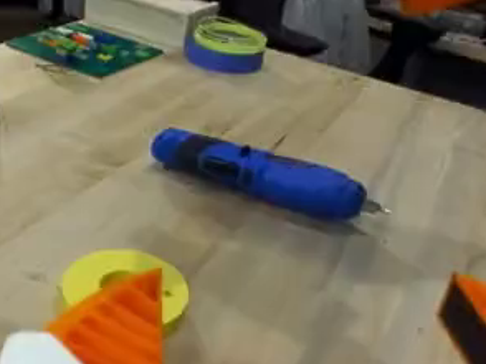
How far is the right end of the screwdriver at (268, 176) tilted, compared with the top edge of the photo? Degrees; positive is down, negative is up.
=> 17
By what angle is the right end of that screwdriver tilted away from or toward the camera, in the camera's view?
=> toward by 10 degrees
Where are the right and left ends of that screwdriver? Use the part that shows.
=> (388, 213) and (153, 140)
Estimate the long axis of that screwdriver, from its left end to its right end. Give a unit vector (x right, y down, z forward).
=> x=0.93, y=0.30, z=-0.21
